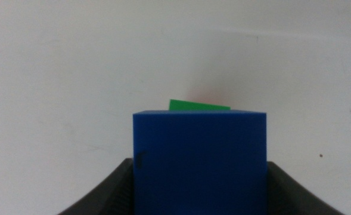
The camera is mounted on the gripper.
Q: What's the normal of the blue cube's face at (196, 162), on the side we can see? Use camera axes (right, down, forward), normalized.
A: (0.04, -0.06, -1.00)
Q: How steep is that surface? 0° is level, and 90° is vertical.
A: 6 degrees
